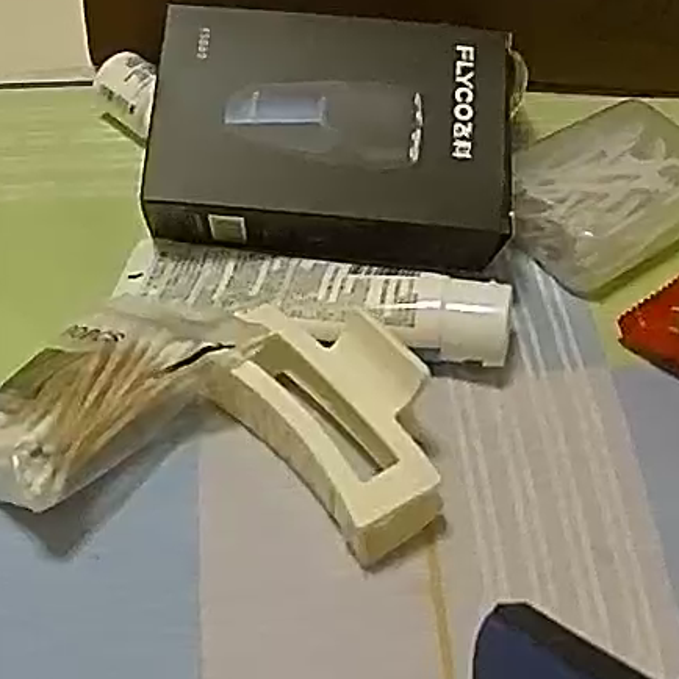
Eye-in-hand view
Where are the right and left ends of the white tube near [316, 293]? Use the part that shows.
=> [512, 323] and [119, 264]
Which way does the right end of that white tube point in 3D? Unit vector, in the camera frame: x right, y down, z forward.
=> (0.94, 0.15, -0.31)
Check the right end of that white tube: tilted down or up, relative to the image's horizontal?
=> Down
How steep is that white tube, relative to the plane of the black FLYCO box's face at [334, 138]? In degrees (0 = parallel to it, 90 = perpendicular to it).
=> 17°
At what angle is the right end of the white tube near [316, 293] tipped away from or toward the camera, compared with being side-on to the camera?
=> Toward the camera by 20°
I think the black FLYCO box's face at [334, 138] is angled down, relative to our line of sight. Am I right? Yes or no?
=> No
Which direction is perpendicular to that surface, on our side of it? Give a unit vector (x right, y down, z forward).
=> (0.02, -0.22, -0.98)
